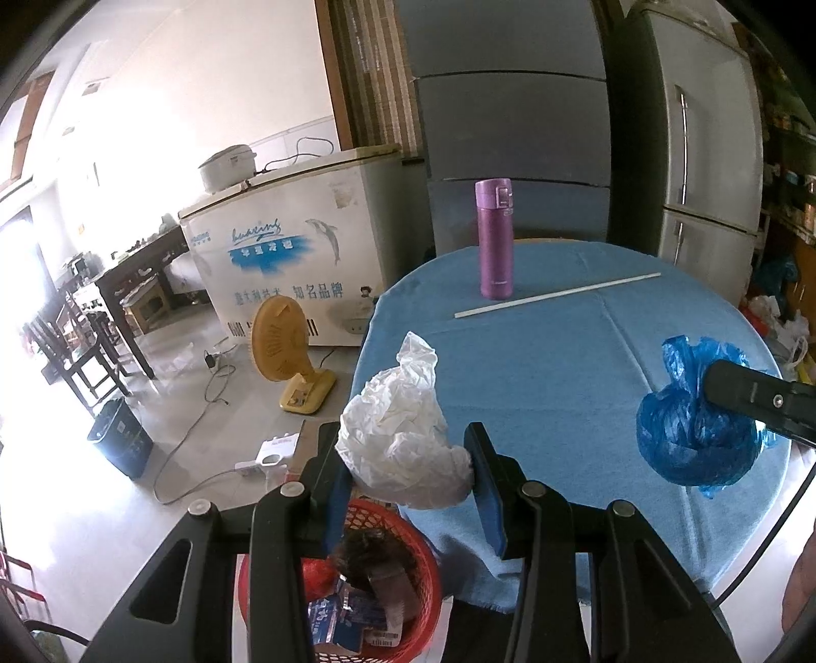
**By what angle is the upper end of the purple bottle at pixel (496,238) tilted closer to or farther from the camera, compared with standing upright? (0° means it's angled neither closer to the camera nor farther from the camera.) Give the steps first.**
Ends: upper (494,178); lower (495,299)
Axis, lower to upper (right, down, forward): (-0.13, -0.80, -0.59)
Up: (-0.13, -0.81, -0.57)
Result: 2° closer

